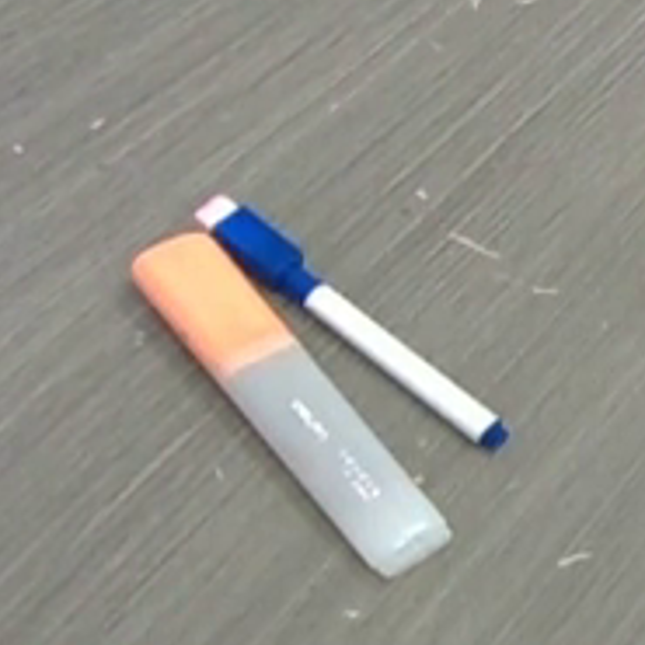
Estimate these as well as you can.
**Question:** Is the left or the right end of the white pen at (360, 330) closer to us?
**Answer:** right

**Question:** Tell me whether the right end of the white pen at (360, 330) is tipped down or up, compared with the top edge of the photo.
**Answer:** down

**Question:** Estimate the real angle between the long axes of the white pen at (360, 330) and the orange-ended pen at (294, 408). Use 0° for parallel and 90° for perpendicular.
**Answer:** 11 degrees

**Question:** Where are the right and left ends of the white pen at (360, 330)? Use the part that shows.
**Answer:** (501, 443) and (204, 206)

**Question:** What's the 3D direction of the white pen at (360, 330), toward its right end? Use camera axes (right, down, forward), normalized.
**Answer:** (0.70, 0.63, -0.34)

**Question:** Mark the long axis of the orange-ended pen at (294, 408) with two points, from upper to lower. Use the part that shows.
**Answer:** (157, 244) and (420, 558)

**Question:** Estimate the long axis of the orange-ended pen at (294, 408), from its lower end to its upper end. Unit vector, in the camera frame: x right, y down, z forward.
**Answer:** (-0.54, -0.74, 0.39)

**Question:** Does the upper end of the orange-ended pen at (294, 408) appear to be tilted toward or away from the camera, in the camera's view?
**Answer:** away

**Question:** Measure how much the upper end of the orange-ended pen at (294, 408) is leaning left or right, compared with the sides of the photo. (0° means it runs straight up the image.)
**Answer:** left by 40 degrees

